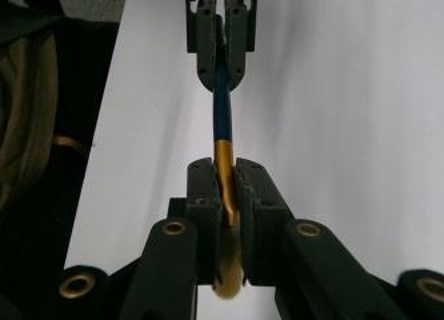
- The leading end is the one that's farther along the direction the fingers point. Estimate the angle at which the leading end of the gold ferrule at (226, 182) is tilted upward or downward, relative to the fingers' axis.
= upward by 40°
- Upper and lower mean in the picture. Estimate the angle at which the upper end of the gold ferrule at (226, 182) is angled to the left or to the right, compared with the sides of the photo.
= to the left by 8°
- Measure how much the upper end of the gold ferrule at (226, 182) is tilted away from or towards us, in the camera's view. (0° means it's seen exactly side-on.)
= away from us by 27°
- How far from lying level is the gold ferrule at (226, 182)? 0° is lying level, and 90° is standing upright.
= 18°
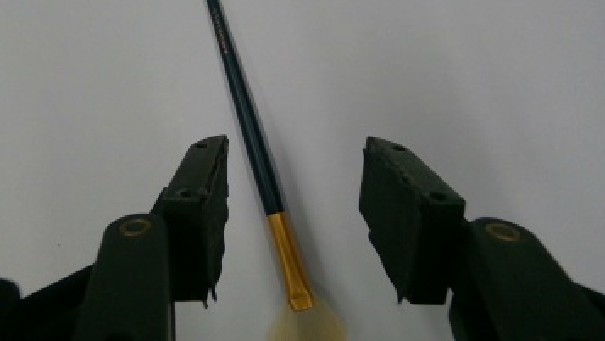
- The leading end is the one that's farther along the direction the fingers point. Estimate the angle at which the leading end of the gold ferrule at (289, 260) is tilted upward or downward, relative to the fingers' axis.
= upward by 56°
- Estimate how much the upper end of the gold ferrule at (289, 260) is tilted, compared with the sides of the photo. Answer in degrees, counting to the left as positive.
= 16
